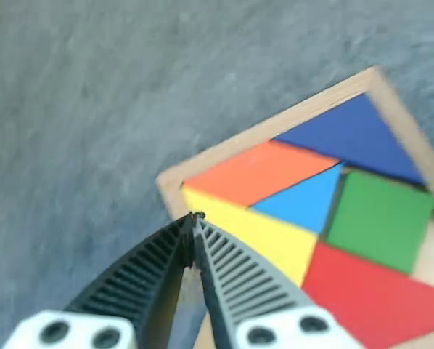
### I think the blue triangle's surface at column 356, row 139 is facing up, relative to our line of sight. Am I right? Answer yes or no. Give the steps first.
Normal (right, down, forward): [-0.20, -0.20, -0.96]
Result: yes

